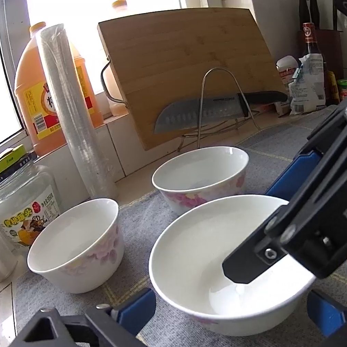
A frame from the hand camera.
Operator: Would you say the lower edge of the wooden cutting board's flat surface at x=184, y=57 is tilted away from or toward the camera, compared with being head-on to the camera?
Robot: Toward.
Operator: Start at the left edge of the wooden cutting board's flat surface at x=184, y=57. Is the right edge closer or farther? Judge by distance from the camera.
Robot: Farther.
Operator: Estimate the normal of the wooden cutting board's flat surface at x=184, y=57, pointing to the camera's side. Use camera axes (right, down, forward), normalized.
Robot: (0.38, -0.10, -0.92)
